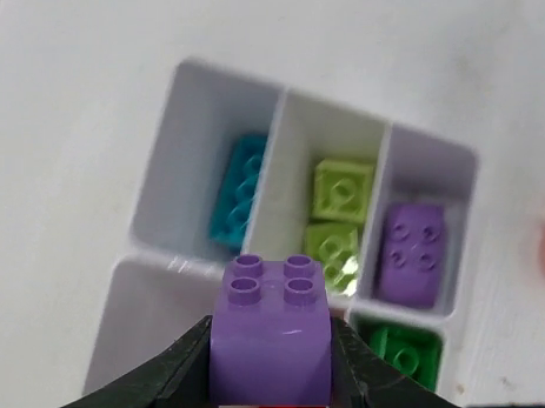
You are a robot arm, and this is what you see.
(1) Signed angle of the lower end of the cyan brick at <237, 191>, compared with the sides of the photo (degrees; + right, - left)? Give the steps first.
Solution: Ends: lower <222, 250>; upper <253, 130>
Result: -15
